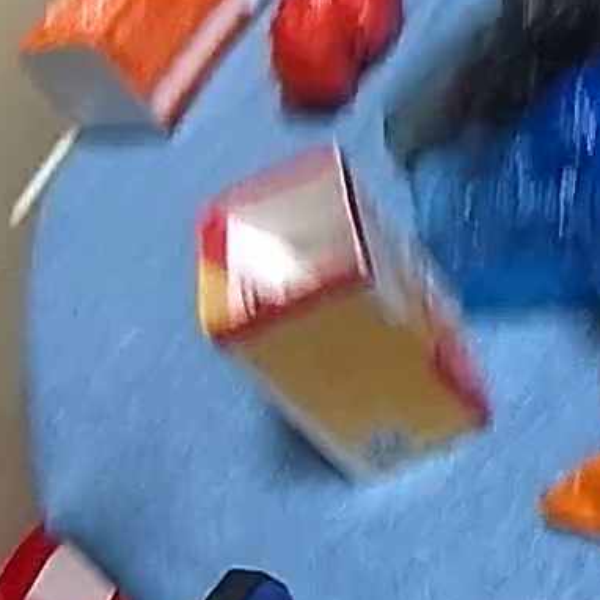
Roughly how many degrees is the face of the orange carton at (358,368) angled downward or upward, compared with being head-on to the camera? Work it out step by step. Normal (right, down, forward): (0.00, 0.64, -0.77)
Result: Downward by 44 deg.
